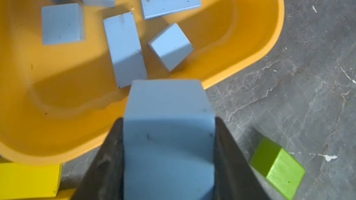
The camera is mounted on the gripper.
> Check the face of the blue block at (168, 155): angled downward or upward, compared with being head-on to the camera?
Down.
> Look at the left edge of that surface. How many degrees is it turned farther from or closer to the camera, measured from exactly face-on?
8° closer.
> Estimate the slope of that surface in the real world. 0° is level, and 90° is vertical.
14°.
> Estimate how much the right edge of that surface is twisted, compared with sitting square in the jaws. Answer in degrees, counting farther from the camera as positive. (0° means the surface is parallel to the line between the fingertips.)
7
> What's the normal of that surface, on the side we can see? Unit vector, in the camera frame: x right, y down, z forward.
(0.15, 0.39, -0.91)
